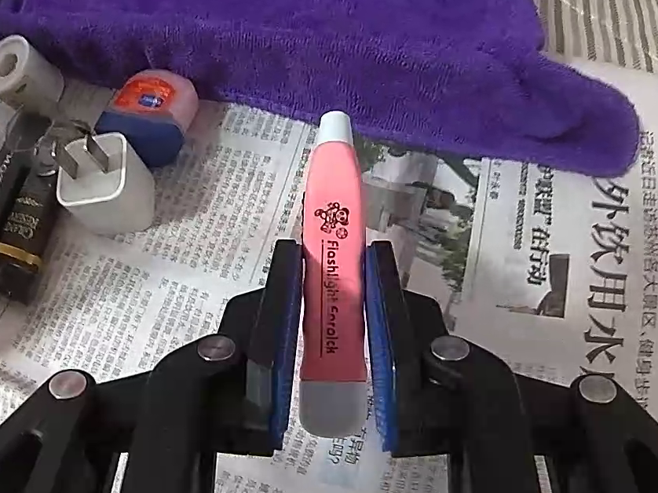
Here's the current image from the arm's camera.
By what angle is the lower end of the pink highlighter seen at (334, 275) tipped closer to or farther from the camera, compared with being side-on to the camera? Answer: closer by 20 degrees
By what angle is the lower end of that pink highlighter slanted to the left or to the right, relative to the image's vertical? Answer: 0 degrees
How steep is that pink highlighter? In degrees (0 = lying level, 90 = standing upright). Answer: 1 degree
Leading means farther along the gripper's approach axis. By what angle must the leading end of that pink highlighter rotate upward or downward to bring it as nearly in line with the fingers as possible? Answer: turn it down by 40 degrees
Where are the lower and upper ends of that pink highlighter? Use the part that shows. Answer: (334, 437) and (334, 111)
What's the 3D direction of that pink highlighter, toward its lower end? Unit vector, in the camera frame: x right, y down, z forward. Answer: (0.00, 0.93, -0.36)
